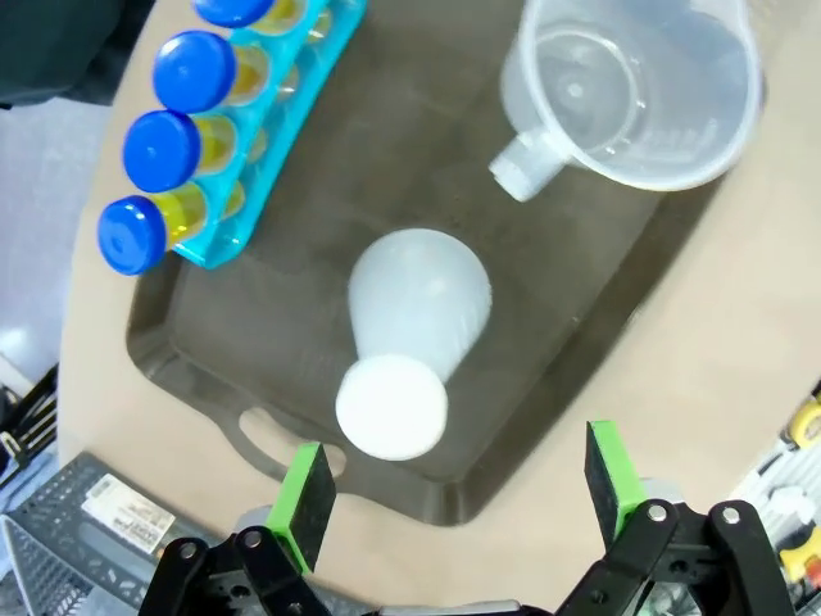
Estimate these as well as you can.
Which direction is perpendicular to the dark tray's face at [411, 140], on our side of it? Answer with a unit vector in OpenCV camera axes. [-0.10, 0.35, -0.93]
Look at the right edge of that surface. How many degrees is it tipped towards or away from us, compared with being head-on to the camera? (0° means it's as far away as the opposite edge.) 5° towards us
